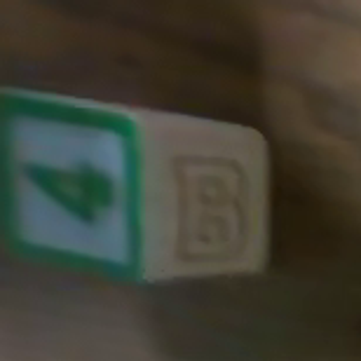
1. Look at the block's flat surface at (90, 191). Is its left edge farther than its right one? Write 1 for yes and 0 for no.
1
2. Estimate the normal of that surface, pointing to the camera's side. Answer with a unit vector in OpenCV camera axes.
(-0.70, 0.02, -0.71)
